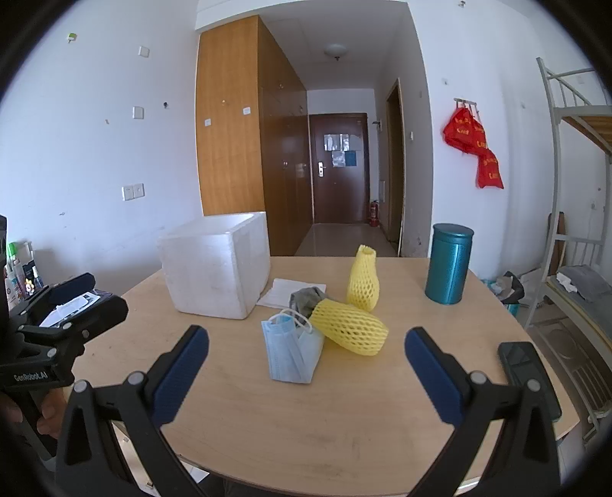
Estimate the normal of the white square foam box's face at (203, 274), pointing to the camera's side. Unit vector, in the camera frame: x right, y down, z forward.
x=-0.16, y=0.33, z=-0.93
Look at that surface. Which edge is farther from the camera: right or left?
The left edge
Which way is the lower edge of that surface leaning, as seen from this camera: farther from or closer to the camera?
Farther from the camera
